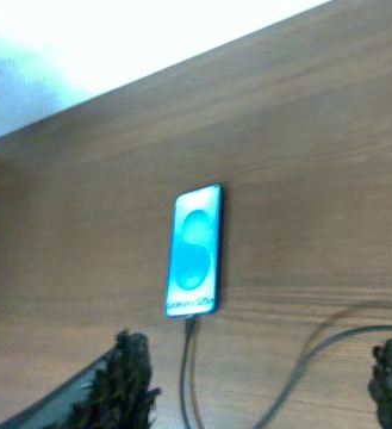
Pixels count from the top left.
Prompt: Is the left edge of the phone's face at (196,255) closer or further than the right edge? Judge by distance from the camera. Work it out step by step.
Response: Normal (right, down, forward): (-0.64, -0.33, -0.69)
Result: further

